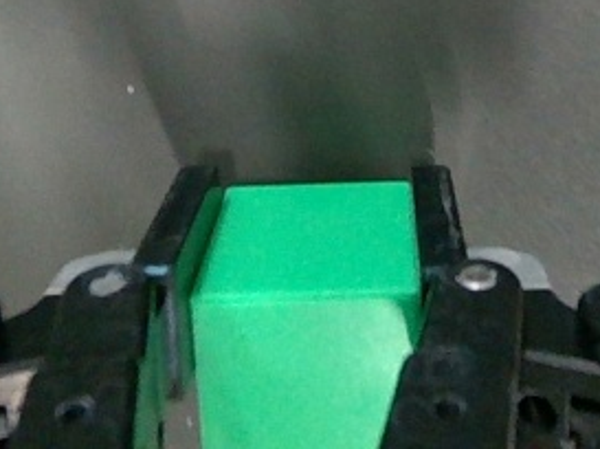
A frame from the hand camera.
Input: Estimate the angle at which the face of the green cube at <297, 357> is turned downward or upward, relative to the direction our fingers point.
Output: 0°
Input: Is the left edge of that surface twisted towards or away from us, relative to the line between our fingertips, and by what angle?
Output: 2° away from us
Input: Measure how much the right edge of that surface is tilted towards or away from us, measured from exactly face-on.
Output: 7° towards us
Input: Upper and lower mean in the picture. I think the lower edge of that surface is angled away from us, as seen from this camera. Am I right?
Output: yes
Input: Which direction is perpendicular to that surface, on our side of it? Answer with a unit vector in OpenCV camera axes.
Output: [-0.11, 0.41, -0.90]
